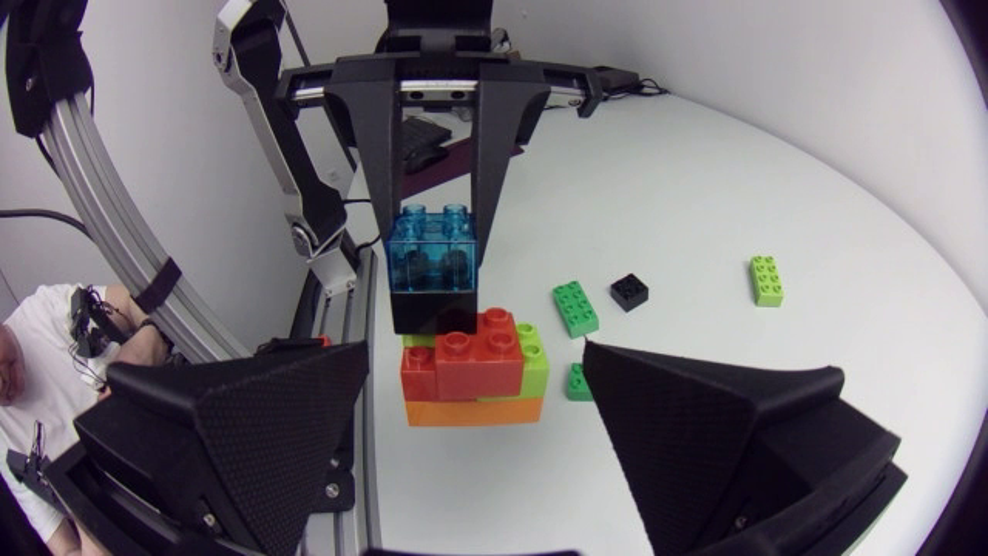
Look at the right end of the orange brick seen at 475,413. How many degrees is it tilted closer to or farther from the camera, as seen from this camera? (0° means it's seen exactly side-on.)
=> 5 deg closer
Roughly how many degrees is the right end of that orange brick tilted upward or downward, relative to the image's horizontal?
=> 1 deg up
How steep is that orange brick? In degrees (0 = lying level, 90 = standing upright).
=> 13 deg
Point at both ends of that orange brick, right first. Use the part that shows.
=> 543,411 and 406,412
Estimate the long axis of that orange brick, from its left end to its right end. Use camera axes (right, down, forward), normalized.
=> x=1.00, y=-0.04, z=-0.02
